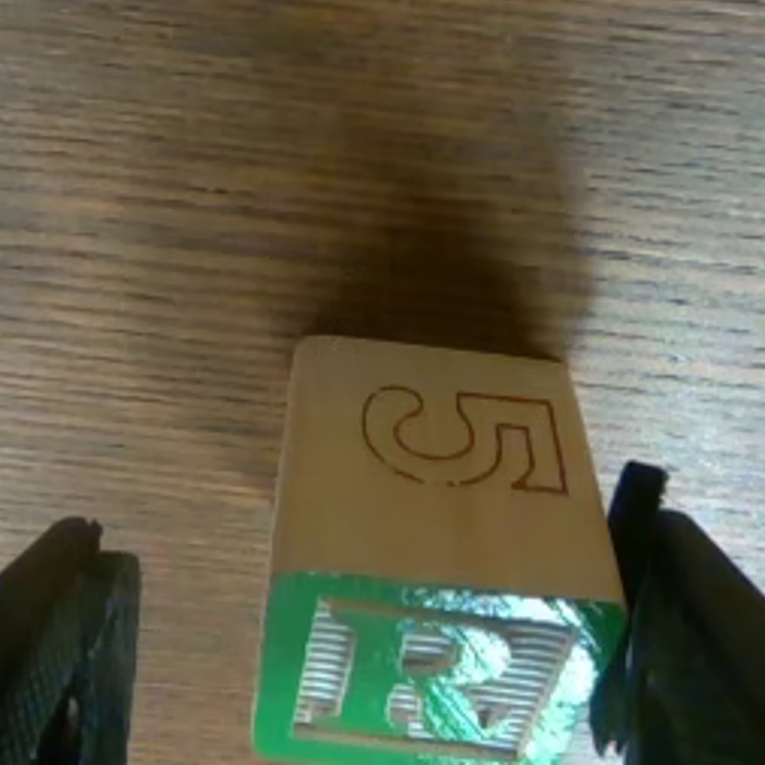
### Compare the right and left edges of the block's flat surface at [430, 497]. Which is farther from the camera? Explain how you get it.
Normal (right, down, forward): (0.12, -0.74, -0.66)
Result: Right.

